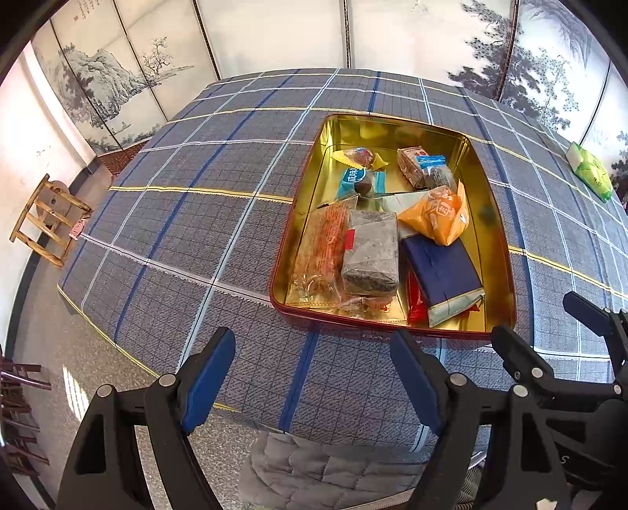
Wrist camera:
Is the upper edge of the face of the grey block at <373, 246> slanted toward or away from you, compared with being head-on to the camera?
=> away from me
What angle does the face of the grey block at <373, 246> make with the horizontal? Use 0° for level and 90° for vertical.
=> 10 degrees
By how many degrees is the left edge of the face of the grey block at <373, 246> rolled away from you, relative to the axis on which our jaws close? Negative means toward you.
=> 13
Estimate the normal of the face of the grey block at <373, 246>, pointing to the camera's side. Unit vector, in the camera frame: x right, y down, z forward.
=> (-0.20, -0.60, -0.77)
